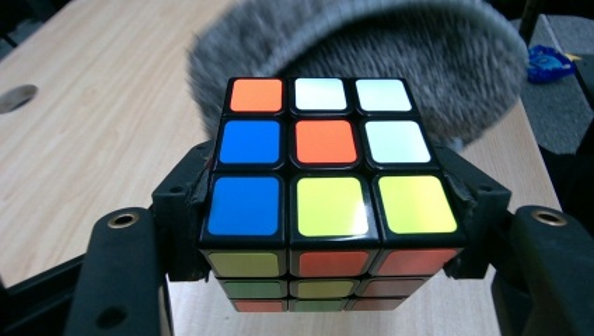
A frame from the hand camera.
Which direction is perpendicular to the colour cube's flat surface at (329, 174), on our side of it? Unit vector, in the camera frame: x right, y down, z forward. (0.00, -0.50, -0.87)
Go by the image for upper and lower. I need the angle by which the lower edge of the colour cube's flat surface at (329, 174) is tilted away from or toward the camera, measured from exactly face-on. Toward by 29°.
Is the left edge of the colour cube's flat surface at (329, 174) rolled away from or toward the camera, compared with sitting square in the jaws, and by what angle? 0°.
